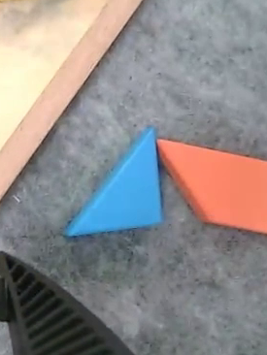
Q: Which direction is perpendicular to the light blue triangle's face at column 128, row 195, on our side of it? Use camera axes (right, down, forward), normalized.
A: (0.29, -0.09, -0.95)
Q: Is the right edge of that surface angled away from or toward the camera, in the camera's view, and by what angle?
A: 17° away from the camera
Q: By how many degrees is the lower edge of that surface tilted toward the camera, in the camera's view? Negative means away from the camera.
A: 3
